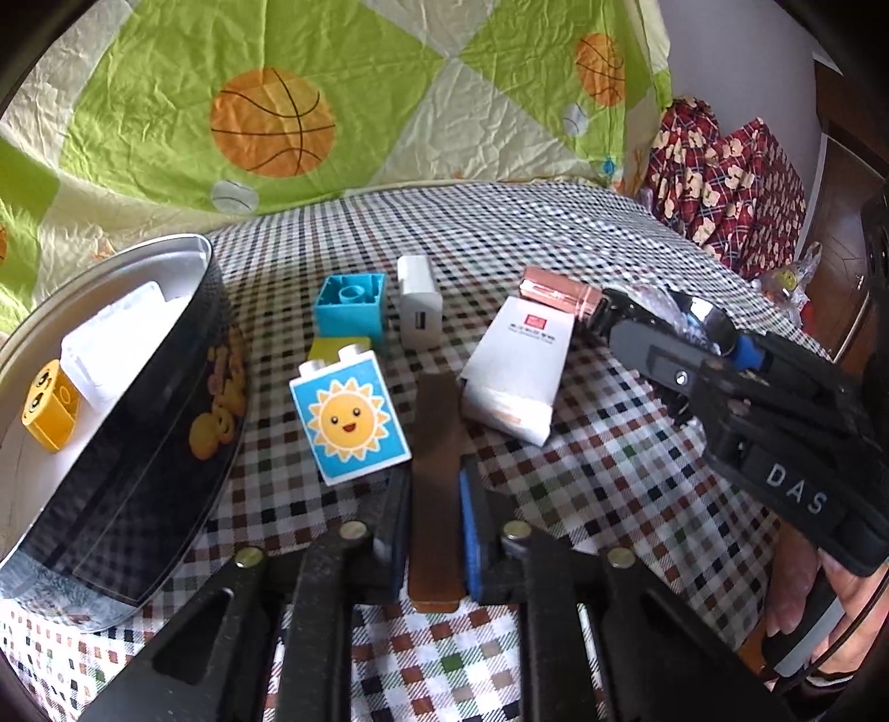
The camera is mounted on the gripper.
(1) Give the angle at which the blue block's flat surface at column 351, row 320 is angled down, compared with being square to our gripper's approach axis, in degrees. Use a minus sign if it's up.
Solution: 25
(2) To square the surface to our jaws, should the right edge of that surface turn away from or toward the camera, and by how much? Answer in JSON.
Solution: {"turn": "toward", "degrees": 1}
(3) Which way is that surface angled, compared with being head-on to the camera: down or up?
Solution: Down
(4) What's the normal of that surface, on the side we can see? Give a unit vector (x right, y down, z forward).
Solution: x=0.04, y=0.61, z=-0.79
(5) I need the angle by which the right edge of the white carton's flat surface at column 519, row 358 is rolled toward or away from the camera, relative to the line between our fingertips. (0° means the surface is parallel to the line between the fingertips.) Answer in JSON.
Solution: {"direction": "away", "degrees": 2}
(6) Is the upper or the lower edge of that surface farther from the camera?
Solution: Upper
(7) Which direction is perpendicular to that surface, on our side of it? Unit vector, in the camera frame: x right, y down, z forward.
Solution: x=0.06, y=-0.74, z=-0.67
